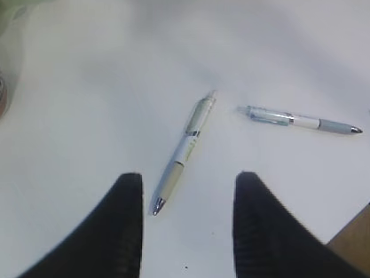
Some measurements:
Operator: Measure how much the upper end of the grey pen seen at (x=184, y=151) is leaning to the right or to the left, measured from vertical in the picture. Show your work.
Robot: Ends: upper (x=212, y=89); lower (x=153, y=215)
Result: 25 degrees to the right
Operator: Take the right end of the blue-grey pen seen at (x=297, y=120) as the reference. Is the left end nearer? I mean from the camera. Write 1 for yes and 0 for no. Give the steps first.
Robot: Ends: left (x=237, y=110); right (x=362, y=132)
Axis, right to left (right, down, forward): (-0.97, -0.16, -0.16)
Result: 1
